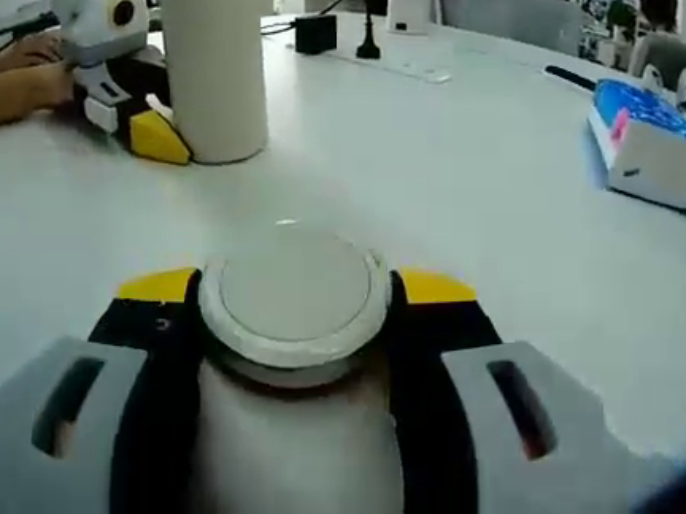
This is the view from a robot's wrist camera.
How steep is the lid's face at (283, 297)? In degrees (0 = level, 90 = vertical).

11°

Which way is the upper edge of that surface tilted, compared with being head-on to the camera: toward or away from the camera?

away from the camera

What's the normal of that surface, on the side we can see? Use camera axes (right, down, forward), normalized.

x=0.12, y=-0.55, z=-0.83

